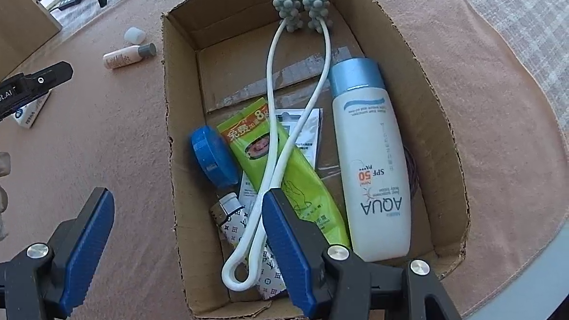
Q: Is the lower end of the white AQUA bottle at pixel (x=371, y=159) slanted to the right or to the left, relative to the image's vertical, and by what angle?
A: 9° right
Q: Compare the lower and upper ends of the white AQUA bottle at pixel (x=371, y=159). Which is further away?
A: upper
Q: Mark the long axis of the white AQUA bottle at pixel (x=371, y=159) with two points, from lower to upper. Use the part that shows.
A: (x=379, y=261) and (x=348, y=59)
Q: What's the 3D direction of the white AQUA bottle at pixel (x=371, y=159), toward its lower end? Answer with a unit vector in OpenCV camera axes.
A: (0.06, 0.94, -0.33)
